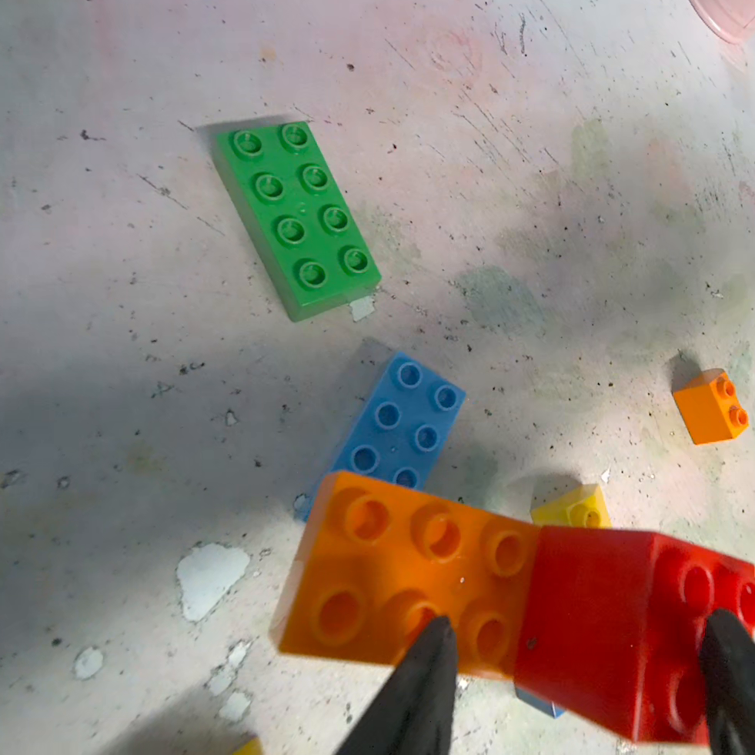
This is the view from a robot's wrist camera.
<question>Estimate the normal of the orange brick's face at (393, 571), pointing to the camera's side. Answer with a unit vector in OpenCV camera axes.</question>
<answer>x=0.16, y=-0.14, z=-0.98</answer>
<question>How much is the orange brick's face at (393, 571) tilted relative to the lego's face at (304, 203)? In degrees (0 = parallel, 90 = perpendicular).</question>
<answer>3°</answer>
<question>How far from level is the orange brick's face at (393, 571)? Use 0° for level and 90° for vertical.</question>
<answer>6°</answer>
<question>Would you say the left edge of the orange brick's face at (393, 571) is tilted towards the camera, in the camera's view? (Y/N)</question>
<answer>Y</answer>
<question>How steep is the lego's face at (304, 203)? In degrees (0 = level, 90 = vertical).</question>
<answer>3°</answer>
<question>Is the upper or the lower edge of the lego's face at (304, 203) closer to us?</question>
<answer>the lower edge</answer>
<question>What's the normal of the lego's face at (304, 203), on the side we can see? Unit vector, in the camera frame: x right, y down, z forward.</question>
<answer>x=0.19, y=-0.17, z=-0.97</answer>
